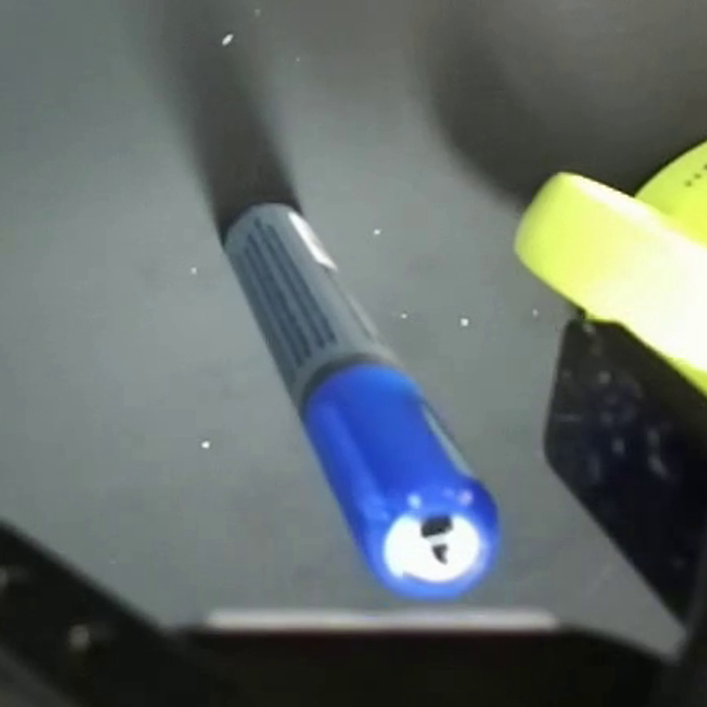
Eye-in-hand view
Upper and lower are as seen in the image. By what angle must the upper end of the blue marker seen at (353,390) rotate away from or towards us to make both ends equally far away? turn it towards us by 63°
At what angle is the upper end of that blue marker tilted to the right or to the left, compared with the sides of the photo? left by 28°
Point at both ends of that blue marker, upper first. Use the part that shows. (255,206) and (459,592)
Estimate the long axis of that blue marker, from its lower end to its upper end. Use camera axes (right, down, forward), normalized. x=-0.23, y=-0.42, z=0.88
